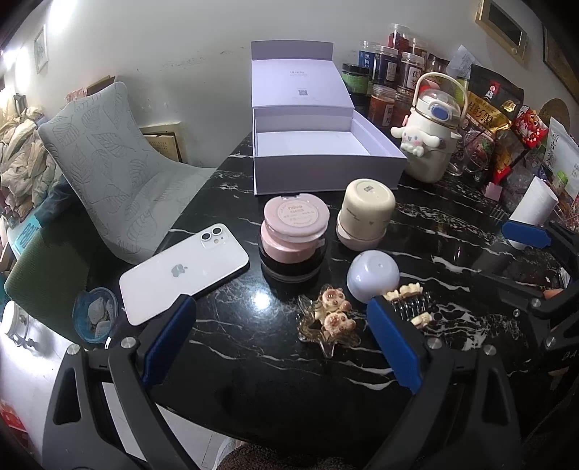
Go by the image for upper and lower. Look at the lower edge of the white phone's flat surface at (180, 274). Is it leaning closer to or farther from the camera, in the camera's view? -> closer
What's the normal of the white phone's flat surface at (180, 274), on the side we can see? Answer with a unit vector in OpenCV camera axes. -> [0.04, -0.64, -0.76]
